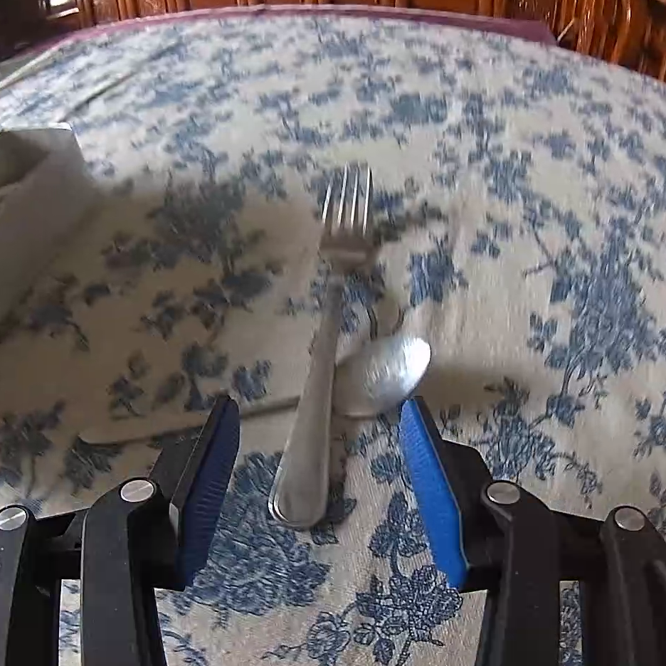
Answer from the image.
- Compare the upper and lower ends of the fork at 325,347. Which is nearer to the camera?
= the lower end
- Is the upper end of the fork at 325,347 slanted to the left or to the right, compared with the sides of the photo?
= to the right
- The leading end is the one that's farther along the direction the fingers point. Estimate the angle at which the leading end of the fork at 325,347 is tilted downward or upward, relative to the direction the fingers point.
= 35 degrees upward
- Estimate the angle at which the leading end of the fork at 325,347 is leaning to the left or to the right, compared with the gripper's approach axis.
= 10 degrees to the right
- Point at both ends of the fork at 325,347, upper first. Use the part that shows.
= 355,164 and 293,528
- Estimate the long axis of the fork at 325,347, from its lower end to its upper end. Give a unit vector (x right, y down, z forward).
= x=0.13, y=-0.80, z=0.58
